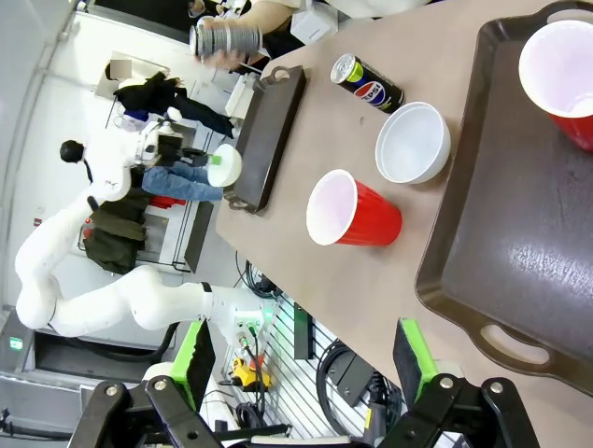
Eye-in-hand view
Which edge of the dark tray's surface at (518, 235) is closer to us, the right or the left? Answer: right
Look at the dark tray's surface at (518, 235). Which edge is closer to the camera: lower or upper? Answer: lower
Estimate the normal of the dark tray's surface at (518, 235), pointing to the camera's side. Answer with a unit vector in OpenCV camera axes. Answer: x=-0.83, y=-0.20, z=-0.52
